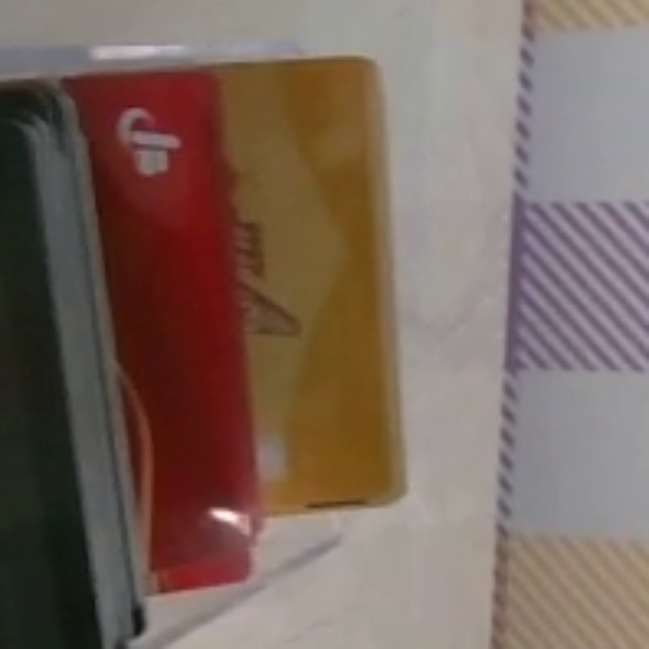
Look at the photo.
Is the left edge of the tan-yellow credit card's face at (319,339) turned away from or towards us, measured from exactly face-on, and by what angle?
26 deg towards us.
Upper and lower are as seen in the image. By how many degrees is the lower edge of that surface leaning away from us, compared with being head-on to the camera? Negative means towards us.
13
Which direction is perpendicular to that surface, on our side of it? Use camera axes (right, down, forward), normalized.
[0.43, 0.20, -0.88]
